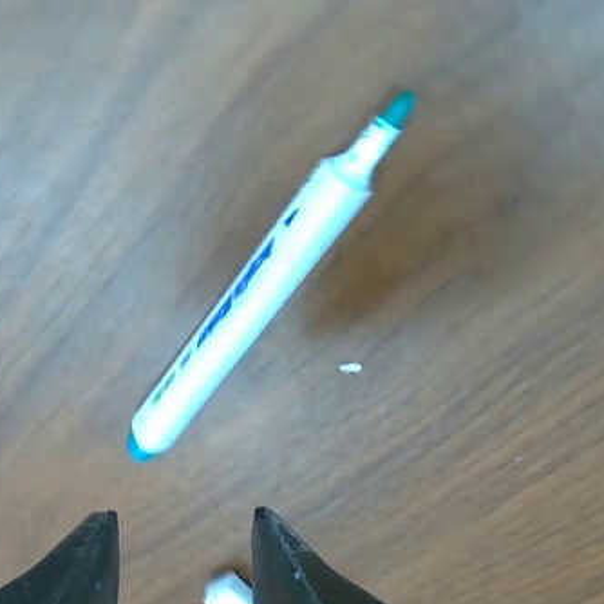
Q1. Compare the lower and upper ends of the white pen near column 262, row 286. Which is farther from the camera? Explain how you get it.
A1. Ends: lower column 132, row 456; upper column 411, row 93
Axis, upper to lower (right, down, forward): [-0.60, 0.74, 0.30]
Result: lower

